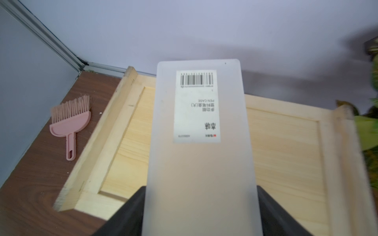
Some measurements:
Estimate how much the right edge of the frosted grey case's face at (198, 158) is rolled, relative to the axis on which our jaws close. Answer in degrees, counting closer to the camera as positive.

0

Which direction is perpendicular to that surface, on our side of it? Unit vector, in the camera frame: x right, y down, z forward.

x=-0.04, y=-0.35, z=-0.94

